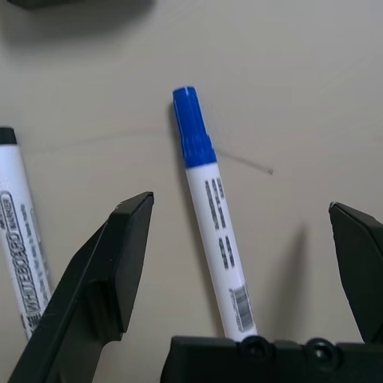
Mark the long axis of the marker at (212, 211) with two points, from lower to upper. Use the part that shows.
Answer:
(243, 340) and (182, 87)
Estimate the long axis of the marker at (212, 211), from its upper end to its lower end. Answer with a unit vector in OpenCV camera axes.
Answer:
x=0.24, y=0.97, z=0.05
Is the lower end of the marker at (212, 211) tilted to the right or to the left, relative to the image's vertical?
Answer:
Right
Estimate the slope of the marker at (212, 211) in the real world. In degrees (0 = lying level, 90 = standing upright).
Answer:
1 degree
